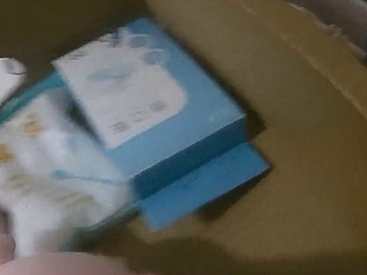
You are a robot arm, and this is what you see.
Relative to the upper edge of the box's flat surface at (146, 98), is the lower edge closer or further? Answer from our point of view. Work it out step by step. Normal (right, down, forward): x=-0.09, y=-0.58, z=-0.81
Result: Closer
